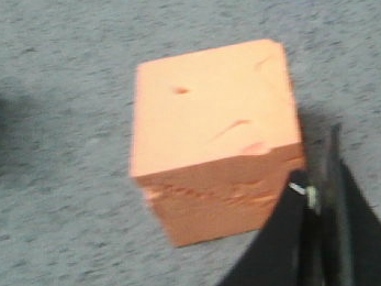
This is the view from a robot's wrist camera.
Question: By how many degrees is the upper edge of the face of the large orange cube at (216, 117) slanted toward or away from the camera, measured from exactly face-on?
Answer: away by 38 degrees

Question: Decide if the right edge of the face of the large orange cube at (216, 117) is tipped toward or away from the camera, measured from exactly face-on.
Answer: toward

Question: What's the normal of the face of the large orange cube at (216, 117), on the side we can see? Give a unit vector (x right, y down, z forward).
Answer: [-0.24, -0.57, -0.79]

